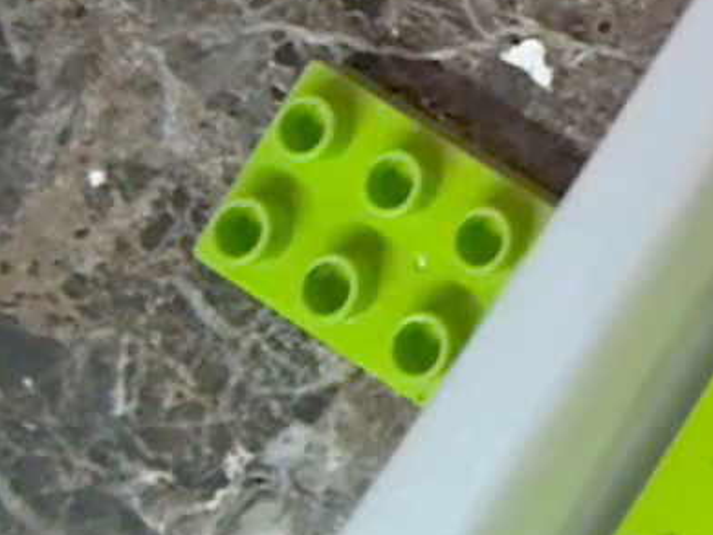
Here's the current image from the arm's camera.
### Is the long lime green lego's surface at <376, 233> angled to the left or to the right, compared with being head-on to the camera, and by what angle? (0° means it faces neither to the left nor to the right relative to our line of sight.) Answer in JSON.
{"direction": "left", "degrees": 29}

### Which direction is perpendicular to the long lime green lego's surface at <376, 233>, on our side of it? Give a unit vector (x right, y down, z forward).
x=-0.50, y=-0.02, z=-0.87

